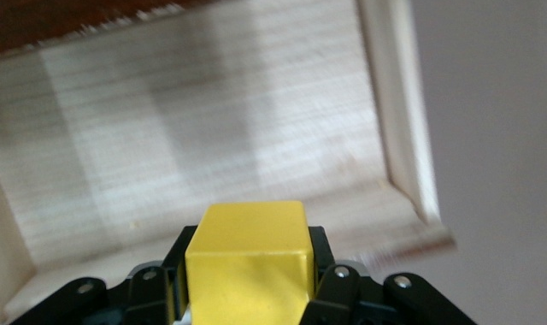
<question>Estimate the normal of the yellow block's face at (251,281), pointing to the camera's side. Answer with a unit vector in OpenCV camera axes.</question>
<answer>(-0.01, 0.27, -0.96)</answer>
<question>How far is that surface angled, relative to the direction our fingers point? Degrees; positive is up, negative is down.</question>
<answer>-2</answer>
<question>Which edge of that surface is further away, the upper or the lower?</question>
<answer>The lower edge</answer>
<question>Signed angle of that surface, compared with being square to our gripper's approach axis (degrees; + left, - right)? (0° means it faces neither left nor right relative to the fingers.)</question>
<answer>1</answer>
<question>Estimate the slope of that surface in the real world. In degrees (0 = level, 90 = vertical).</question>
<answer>4 degrees</answer>
